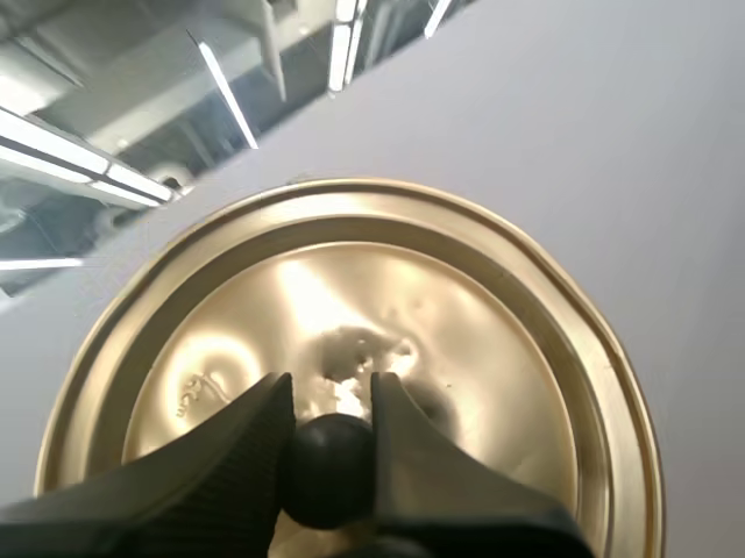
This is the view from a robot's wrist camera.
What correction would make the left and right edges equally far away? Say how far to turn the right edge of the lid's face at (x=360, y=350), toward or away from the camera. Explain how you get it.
Normal (right, down, forward): [-0.08, -0.23, -0.97]
Result: turn it away from the camera by 6°

